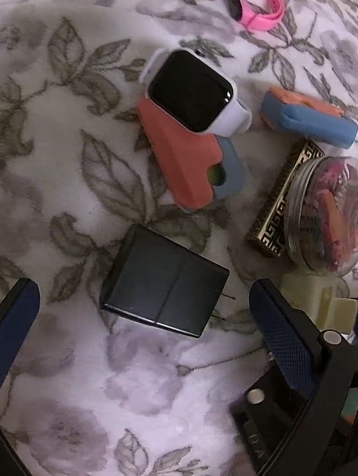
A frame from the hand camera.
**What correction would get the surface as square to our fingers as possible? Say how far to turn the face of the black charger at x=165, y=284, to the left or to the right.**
turn it left by 12°

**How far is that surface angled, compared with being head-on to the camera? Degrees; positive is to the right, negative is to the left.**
17

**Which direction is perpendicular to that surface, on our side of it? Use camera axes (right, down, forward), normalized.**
x=0.34, y=0.03, z=-0.94

